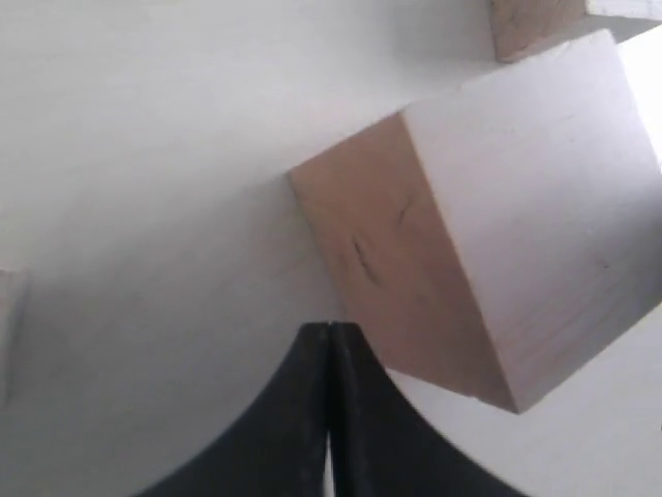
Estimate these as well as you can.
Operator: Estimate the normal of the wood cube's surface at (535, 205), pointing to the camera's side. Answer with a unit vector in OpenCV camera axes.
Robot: (0.40, -0.06, -0.92)
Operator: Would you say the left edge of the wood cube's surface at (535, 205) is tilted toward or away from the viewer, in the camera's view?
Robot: toward
